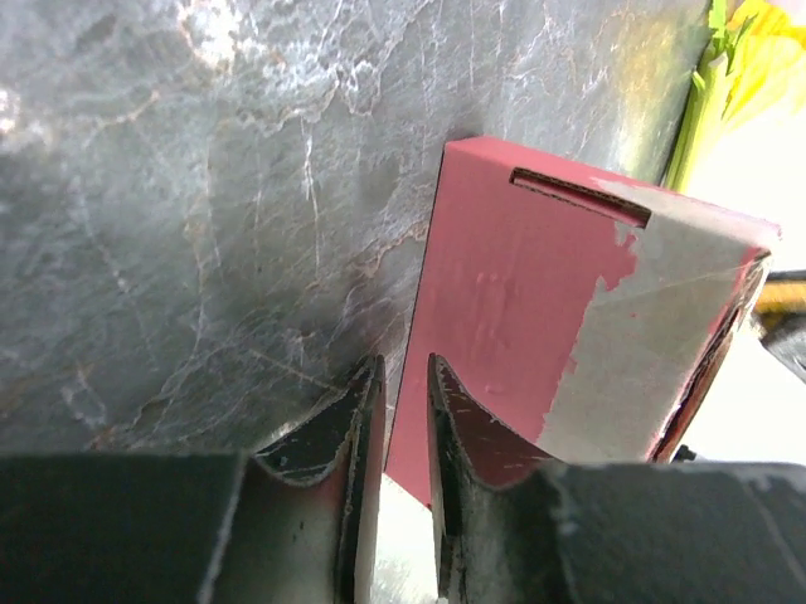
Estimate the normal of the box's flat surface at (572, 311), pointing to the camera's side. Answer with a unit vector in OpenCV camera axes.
(-0.68, 0.22, -0.70)
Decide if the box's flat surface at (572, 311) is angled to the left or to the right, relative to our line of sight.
To the left
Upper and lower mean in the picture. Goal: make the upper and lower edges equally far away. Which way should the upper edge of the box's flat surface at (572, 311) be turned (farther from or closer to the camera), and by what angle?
Turn it 15° farther from the camera
